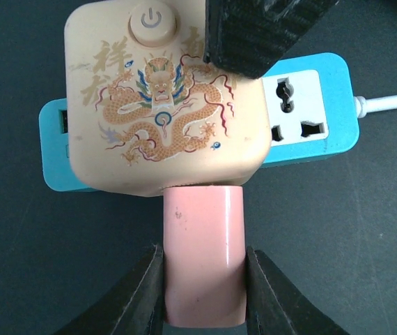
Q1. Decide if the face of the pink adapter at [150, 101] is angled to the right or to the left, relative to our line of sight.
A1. left

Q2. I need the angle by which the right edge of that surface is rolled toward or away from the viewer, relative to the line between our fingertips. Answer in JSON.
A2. {"direction": "toward", "degrees": 4}

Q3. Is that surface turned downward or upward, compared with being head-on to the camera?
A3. up

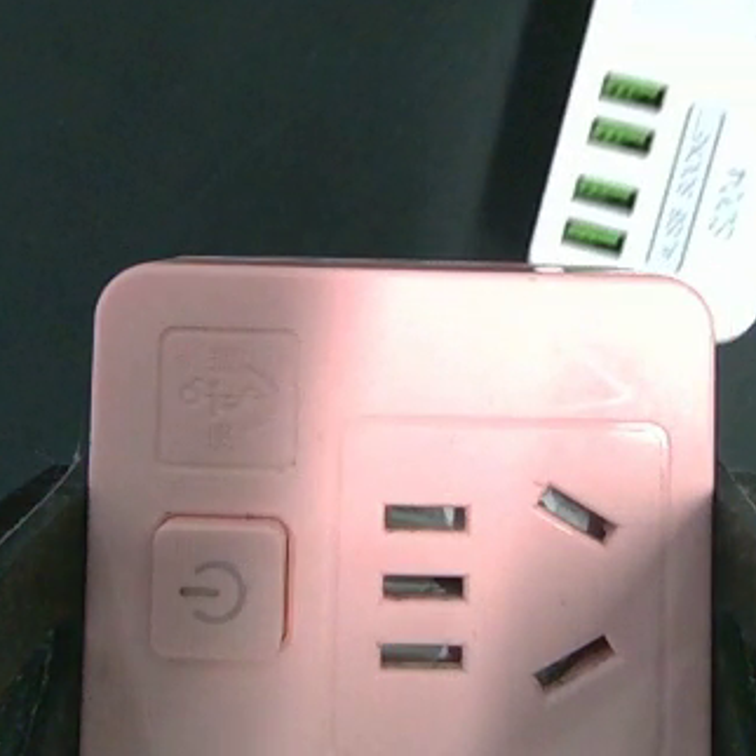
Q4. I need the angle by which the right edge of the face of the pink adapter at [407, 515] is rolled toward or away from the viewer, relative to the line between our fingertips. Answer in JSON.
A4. {"direction": "away", "degrees": 1}

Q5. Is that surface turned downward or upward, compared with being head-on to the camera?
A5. down

